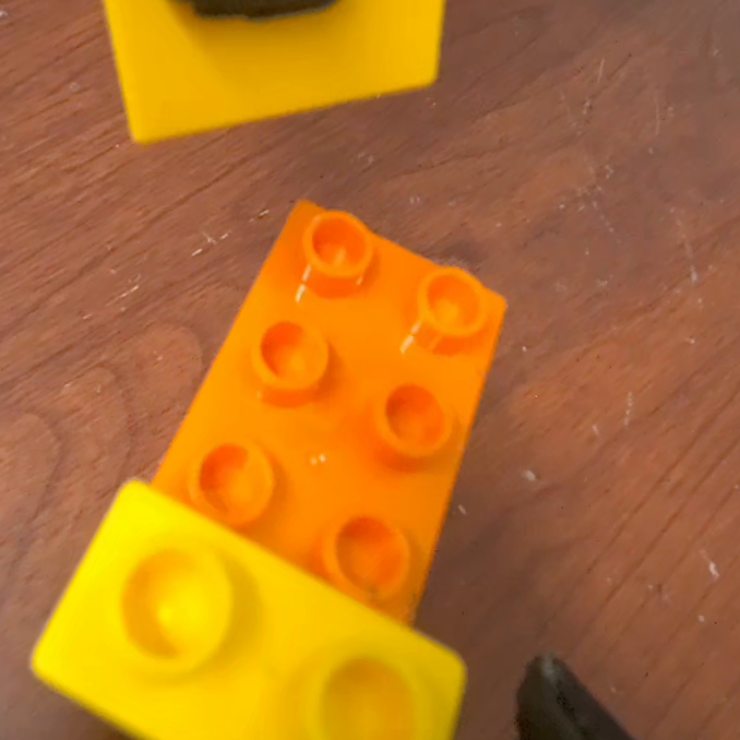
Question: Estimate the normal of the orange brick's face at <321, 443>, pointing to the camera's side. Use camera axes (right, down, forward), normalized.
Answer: x=0.24, y=-0.37, z=-0.90

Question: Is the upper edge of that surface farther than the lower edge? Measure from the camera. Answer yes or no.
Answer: yes

